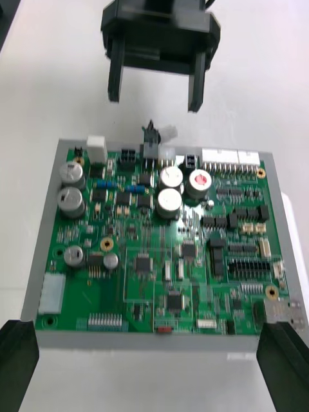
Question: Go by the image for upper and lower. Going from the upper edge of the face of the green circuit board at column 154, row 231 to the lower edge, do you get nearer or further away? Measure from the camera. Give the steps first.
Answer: Normal (right, down, forward): (0.08, -0.41, -0.91)
Result: Nearer.

